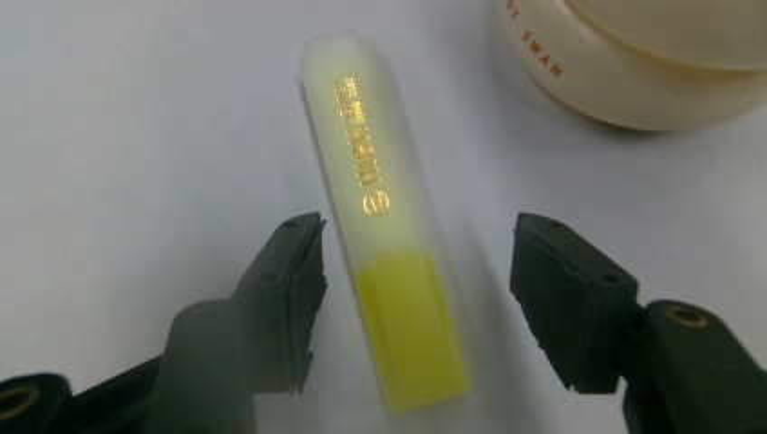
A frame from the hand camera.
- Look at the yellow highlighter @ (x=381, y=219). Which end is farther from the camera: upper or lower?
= upper
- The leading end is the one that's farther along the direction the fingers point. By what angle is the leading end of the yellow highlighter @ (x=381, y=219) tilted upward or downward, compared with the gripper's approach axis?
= up by 58 deg
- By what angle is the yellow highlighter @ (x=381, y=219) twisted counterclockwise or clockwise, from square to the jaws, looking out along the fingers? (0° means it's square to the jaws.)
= CCW by 18 deg
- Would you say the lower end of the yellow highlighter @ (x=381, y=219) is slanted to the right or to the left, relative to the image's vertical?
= right
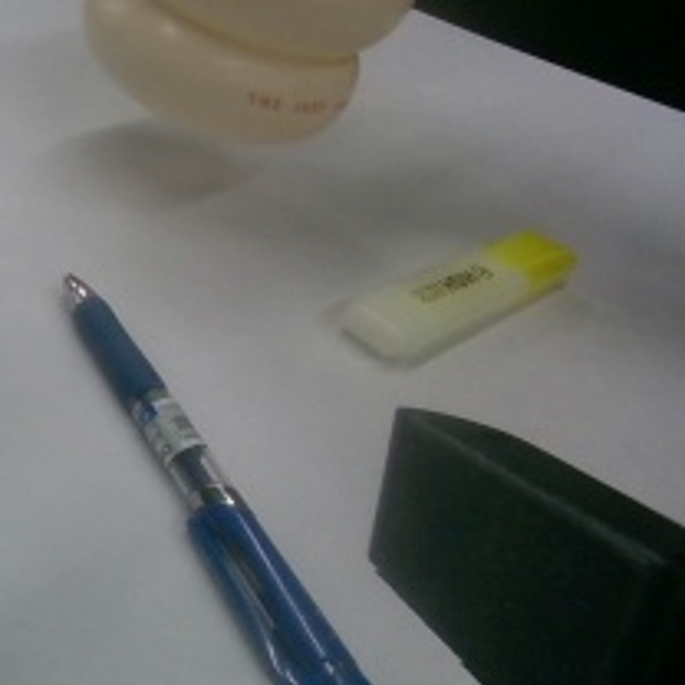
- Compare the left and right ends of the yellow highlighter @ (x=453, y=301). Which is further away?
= right
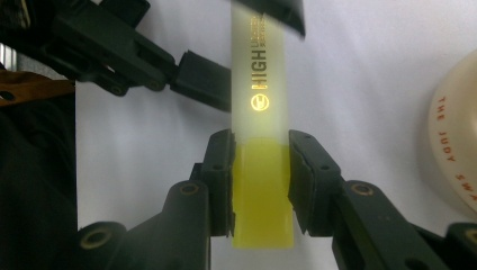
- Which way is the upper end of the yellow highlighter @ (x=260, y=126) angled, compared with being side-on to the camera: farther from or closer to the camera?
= farther
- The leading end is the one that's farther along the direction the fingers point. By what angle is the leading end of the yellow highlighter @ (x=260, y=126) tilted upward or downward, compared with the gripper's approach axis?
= up by 62 deg
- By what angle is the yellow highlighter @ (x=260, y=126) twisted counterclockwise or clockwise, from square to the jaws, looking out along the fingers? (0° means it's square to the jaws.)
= 0 deg
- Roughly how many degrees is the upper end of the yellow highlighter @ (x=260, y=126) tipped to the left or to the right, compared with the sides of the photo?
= left by 1 deg
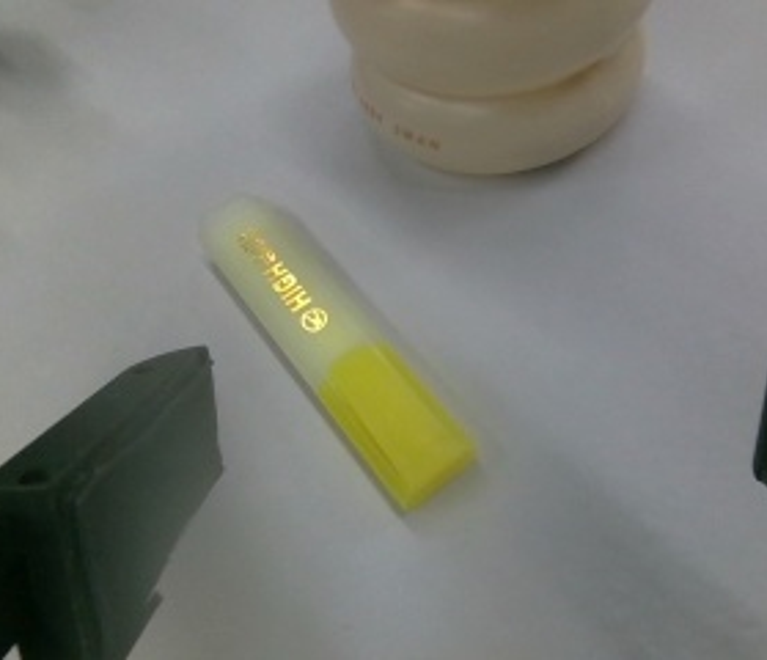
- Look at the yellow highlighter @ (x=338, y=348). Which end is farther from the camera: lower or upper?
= upper
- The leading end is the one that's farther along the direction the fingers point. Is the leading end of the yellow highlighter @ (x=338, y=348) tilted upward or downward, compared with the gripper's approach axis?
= up
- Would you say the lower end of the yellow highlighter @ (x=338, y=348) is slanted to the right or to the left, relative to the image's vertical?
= right
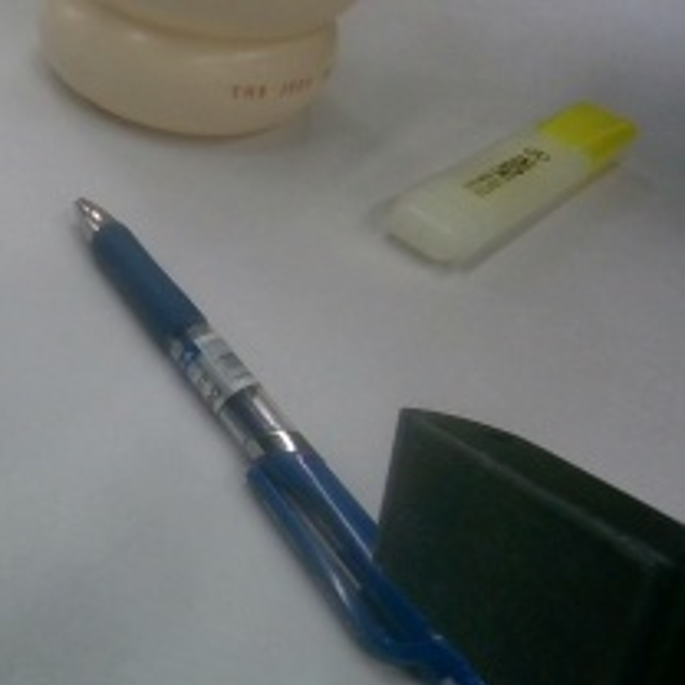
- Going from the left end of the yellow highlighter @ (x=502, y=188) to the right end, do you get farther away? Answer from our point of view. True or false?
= true
